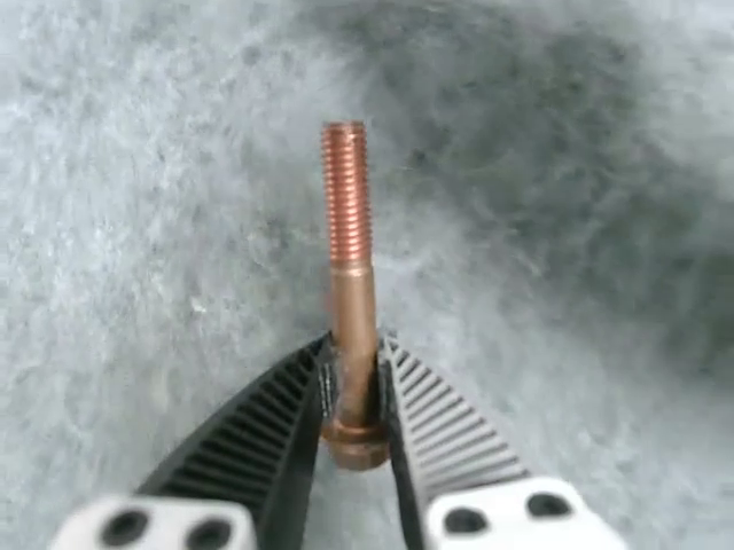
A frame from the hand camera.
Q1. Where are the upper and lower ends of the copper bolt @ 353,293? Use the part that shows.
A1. 347,122 and 359,469

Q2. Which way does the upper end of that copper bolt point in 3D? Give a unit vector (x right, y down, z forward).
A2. [-0.03, -1.00, -0.09]

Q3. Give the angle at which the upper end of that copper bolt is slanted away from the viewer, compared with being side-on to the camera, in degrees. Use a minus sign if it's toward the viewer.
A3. -8

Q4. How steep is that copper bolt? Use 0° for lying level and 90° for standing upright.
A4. 4°.

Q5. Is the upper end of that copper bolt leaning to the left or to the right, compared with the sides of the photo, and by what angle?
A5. 2° left.

